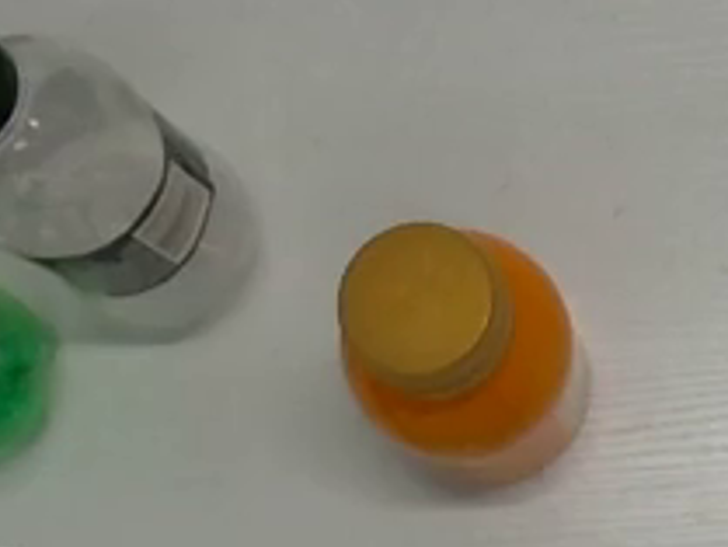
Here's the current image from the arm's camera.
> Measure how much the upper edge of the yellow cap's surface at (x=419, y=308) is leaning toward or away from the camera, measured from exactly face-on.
away by 12°
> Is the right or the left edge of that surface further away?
left
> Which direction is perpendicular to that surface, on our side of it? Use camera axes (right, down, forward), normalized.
(-0.26, -0.22, -0.94)
